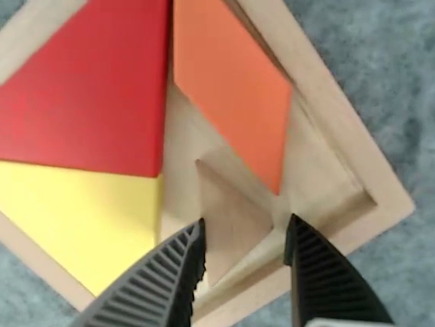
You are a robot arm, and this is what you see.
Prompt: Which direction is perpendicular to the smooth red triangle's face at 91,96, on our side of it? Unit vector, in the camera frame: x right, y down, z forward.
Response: [-0.09, 0.28, -0.96]

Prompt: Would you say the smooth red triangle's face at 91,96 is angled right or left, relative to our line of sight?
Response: Left.

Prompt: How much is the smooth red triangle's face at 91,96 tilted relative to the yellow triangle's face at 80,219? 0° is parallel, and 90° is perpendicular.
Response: 1°.

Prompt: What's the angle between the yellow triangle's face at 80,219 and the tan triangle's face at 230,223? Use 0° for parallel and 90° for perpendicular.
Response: 6°.

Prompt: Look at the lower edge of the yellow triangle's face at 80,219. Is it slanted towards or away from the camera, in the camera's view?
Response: Away.

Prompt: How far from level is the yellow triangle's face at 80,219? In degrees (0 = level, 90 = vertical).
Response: 0°.

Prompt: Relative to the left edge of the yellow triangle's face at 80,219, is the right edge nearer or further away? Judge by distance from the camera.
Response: Nearer.

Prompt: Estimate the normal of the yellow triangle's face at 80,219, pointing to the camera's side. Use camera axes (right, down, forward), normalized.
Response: [-0.08, 0.30, -0.95]

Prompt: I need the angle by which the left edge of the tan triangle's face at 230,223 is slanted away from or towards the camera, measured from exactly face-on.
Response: 0°.

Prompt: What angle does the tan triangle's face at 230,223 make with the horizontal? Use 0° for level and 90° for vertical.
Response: 6°.

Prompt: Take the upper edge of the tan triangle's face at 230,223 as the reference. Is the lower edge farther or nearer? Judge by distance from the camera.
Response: Farther.

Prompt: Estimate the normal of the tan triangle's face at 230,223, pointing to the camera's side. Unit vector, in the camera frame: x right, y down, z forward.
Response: [-0.03, 0.21, -0.98]

